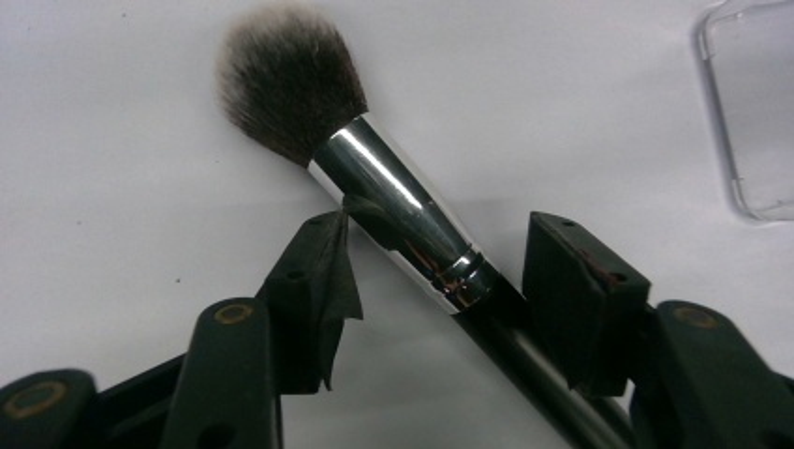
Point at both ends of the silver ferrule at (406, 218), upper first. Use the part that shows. (335, 134) and (477, 302)
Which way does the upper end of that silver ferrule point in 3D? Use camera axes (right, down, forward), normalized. [-0.65, -0.76, -0.06]
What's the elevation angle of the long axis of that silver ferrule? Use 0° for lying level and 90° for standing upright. 3 degrees
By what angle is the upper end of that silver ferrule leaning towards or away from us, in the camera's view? 4 degrees towards us
